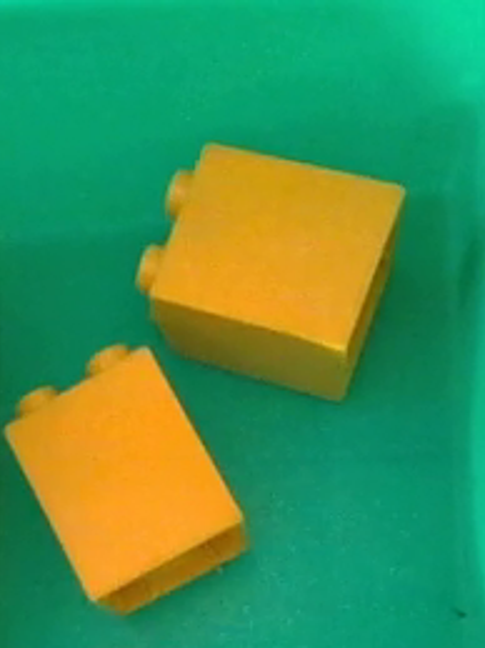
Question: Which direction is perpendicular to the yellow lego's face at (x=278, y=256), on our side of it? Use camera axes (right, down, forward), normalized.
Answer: [-0.06, -0.32, -0.95]

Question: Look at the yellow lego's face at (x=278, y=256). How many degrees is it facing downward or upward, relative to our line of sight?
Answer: 22° up

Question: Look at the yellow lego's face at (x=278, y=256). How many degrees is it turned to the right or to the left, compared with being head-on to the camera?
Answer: 2° left

